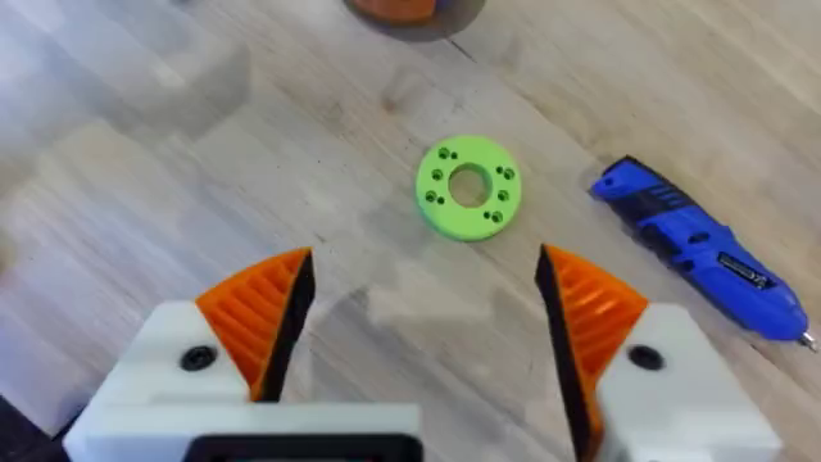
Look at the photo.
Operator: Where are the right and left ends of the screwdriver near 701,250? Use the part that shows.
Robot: 814,353 and 610,166
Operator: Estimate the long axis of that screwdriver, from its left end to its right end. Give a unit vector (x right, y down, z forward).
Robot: (0.71, 0.70, -0.08)
